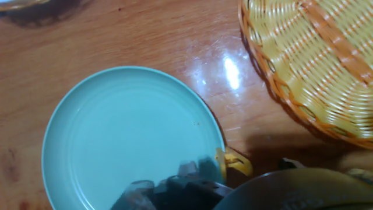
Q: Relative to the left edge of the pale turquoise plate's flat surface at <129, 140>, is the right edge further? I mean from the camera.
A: No.
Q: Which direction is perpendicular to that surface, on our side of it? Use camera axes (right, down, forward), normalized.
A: x=-0.18, y=0.02, z=-0.98
